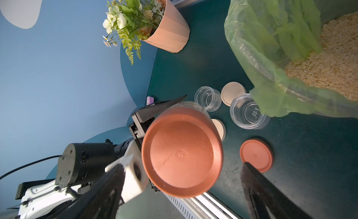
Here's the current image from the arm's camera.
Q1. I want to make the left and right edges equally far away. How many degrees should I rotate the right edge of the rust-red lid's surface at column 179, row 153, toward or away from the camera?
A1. turn it away from the camera by 8°

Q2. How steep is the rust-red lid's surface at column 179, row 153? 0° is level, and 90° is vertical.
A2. 37°

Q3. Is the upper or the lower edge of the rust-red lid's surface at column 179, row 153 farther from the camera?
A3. lower

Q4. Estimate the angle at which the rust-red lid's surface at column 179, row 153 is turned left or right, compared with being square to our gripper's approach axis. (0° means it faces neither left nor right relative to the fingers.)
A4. left by 8°

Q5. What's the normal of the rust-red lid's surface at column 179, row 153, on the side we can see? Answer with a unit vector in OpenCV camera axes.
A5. x=-0.13, y=0.15, z=-0.98

